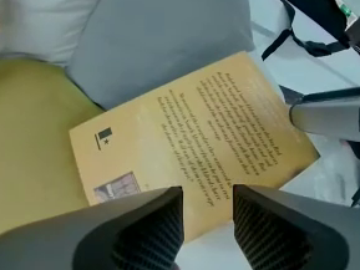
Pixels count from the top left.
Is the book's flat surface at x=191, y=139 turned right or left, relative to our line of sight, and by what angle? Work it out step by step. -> Normal (right, down, forward): (-0.14, -0.24, -0.96)
Result: 5° left
